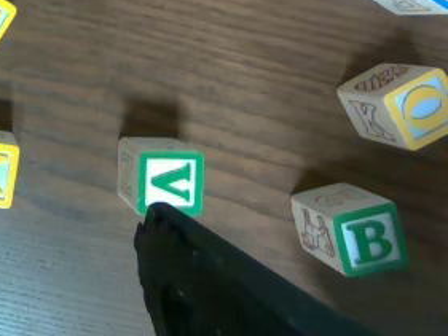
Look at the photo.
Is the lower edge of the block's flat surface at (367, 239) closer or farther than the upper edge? farther
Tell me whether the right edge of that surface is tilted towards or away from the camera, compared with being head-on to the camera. away
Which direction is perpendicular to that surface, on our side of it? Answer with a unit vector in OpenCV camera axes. (0.45, 0.24, -0.86)
